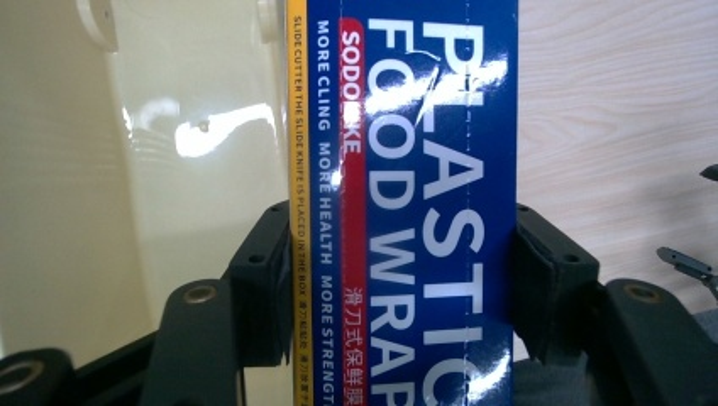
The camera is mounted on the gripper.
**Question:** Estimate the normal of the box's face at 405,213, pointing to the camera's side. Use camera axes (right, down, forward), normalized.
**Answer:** [0.11, 0.04, -0.99]

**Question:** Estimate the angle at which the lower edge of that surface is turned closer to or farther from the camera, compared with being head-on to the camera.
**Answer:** Farther by 4 deg.

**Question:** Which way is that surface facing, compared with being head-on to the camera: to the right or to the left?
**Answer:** Right.

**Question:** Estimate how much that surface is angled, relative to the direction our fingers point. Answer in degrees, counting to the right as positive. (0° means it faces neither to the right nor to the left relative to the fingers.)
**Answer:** 7

